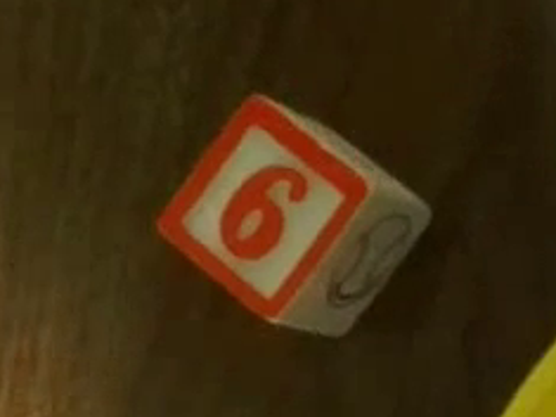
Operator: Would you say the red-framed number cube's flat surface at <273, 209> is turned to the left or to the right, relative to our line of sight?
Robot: Left.
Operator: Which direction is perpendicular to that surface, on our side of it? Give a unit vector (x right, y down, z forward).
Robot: (-0.43, -0.15, -0.89)
